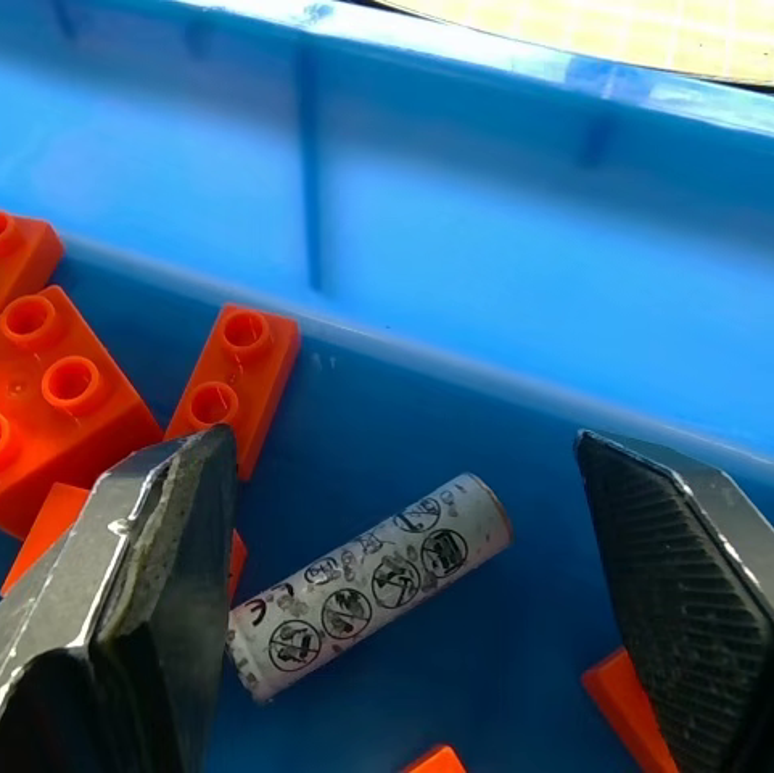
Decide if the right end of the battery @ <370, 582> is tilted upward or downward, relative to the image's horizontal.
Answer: upward
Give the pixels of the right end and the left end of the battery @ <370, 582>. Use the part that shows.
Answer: <498, 501> and <235, 667>
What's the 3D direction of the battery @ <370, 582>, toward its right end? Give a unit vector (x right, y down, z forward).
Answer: [0.83, -0.47, 0.29]
